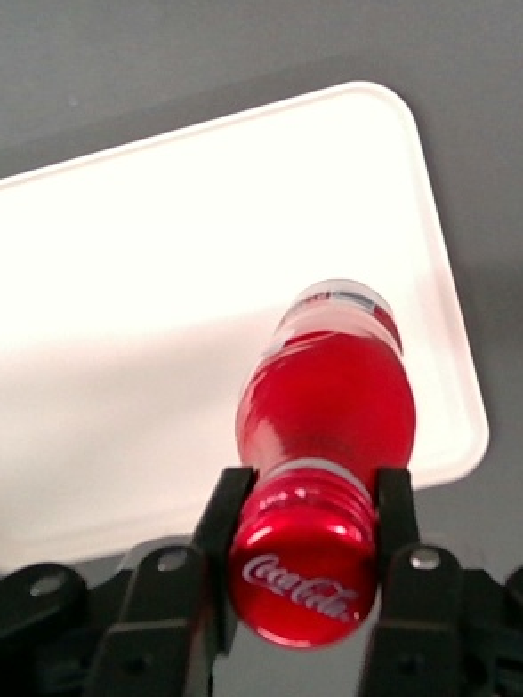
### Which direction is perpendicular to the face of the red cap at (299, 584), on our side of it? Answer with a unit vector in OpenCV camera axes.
[-0.08, 0.34, -0.94]

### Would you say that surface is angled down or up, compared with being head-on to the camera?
down

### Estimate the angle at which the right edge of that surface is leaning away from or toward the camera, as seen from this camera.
2 degrees toward

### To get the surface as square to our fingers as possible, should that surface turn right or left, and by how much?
turn it 2 degrees left

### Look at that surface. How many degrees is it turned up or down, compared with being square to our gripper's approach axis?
6 degrees down

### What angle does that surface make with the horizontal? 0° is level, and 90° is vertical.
4 degrees

